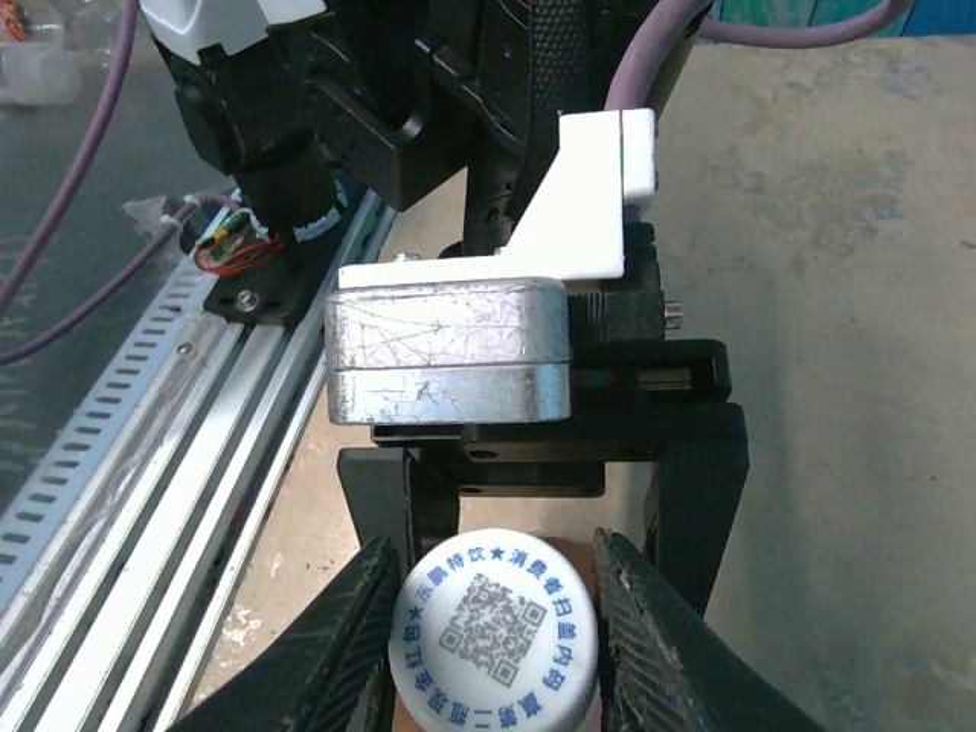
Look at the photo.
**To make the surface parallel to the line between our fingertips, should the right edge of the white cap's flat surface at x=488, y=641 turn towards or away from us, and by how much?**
Turn it 4 deg away from us

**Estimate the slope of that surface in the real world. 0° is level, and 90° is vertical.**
11 deg

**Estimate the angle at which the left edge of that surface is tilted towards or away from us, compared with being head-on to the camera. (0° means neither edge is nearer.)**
5 deg away from us

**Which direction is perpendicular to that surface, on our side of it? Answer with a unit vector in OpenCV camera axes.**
(-0.09, -0.43, -0.90)

